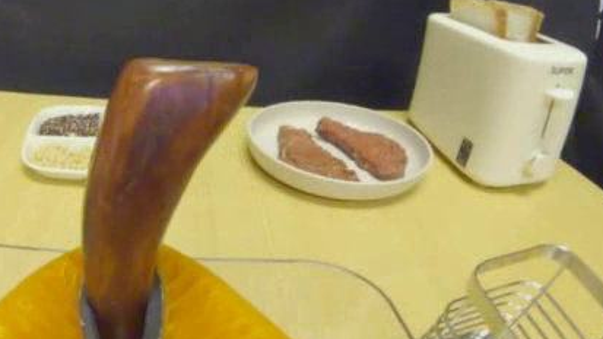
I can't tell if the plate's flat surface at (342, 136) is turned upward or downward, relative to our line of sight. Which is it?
upward
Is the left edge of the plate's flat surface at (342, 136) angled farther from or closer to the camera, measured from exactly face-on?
closer to the camera
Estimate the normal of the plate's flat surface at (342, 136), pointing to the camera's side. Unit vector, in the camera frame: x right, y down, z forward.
(0.14, -0.84, -0.53)
